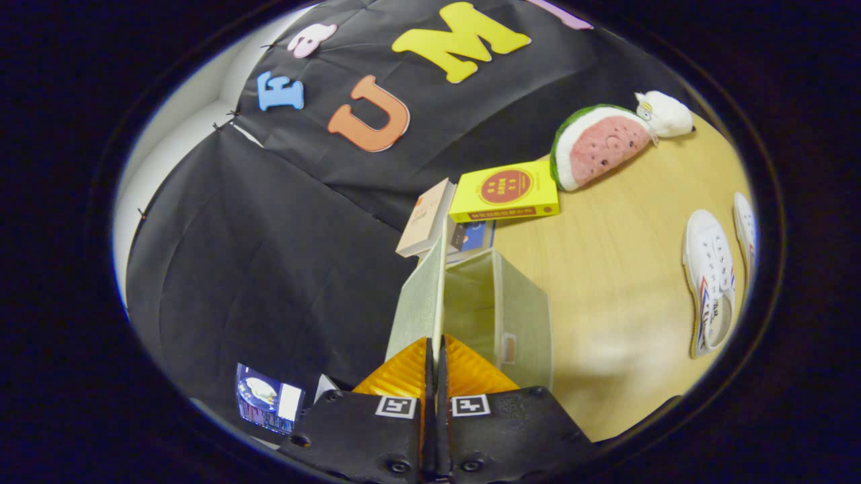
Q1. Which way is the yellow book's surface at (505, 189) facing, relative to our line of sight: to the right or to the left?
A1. Left

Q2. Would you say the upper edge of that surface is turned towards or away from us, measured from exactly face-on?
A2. Away

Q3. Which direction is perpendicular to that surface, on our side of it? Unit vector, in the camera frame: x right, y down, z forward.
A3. [-0.53, -0.48, -0.70]

